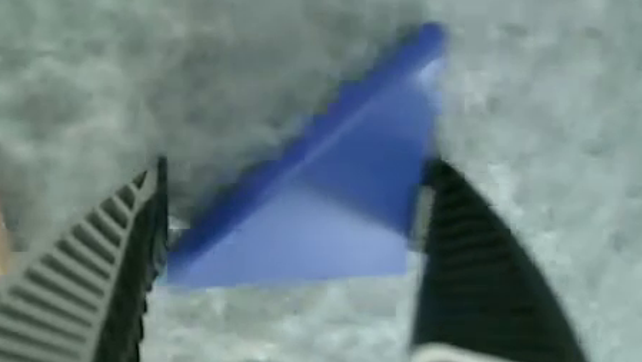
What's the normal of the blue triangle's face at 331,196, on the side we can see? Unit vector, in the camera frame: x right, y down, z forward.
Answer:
(0.17, 0.59, -0.79)
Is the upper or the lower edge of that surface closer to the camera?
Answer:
the upper edge
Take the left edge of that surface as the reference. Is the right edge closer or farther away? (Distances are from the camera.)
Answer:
farther away
